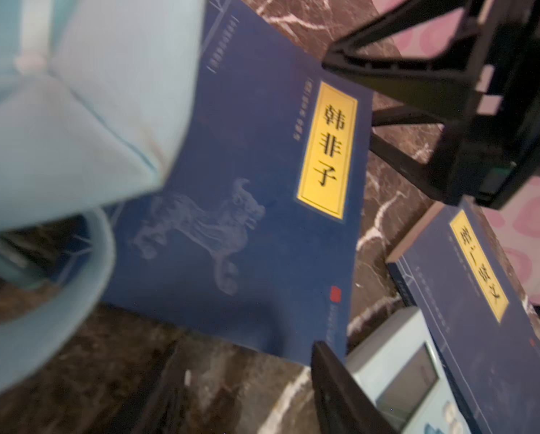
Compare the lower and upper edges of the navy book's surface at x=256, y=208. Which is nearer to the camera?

The lower edge

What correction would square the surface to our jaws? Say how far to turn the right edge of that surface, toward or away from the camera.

Turn it toward the camera by 21°

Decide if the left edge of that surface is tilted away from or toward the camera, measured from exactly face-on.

Toward the camera

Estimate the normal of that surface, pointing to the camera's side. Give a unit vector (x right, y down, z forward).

x=0.46, y=-0.28, z=-0.84

